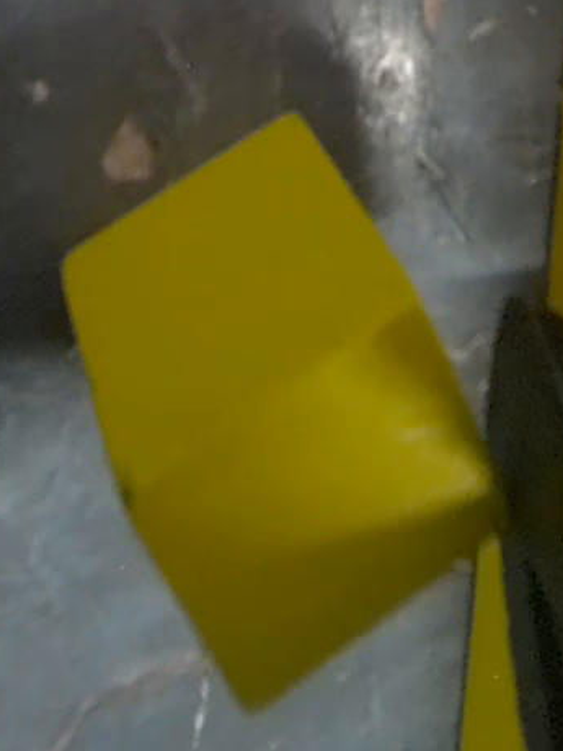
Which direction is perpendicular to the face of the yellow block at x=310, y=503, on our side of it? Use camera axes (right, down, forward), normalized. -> (0.31, 0.60, -0.74)
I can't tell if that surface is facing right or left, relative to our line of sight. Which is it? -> Right
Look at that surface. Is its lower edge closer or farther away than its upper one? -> Farther away
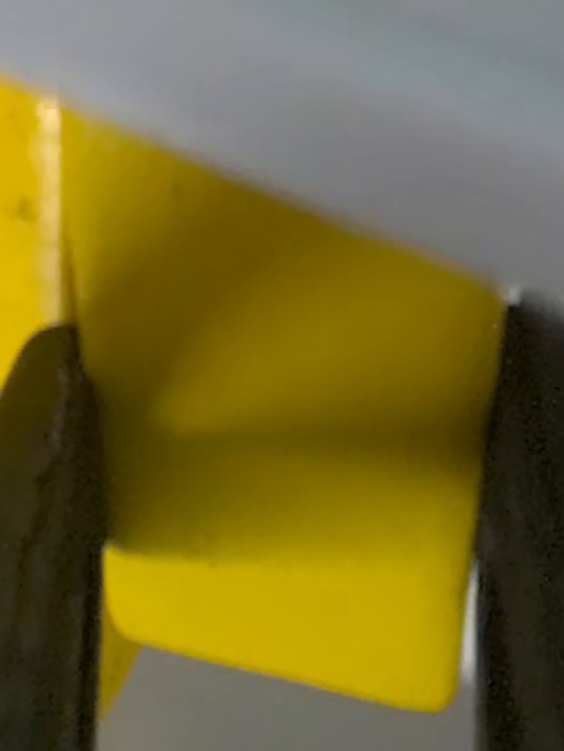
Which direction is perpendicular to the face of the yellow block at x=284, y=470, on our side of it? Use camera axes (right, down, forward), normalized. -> (-0.10, 0.67, -0.73)
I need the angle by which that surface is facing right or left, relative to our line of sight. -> Left by 9°
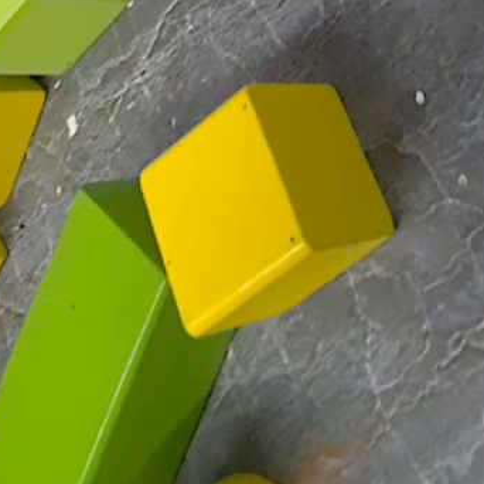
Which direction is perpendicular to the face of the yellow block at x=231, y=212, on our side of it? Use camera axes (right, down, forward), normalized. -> (-0.62, 0.10, -0.78)
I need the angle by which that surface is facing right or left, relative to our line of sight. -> Left by 39°
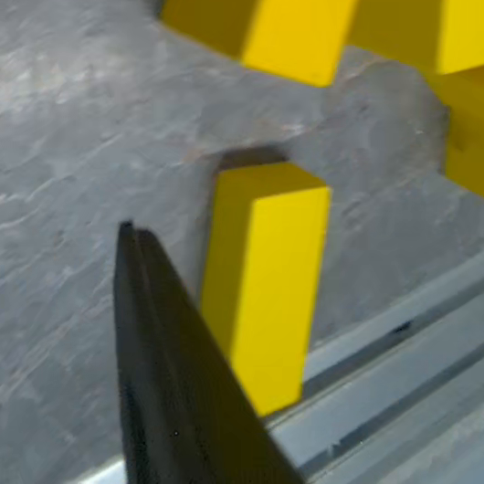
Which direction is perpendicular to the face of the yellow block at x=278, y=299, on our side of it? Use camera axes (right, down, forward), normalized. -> (0.67, 0.46, -0.58)
